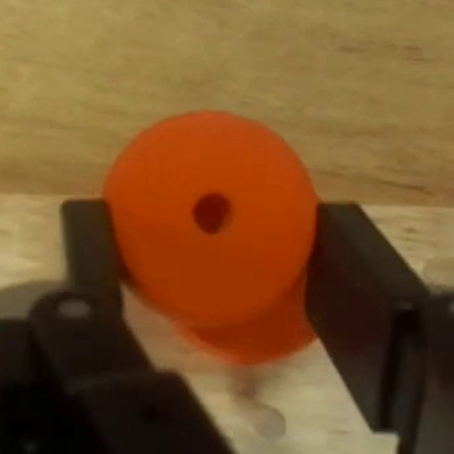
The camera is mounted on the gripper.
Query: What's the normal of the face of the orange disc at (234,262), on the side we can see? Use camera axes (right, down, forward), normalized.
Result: [0.11, -0.08, -0.99]
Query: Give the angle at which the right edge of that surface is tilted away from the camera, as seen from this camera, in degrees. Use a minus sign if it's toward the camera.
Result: 7
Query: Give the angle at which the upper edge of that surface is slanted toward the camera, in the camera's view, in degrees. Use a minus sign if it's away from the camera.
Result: -3
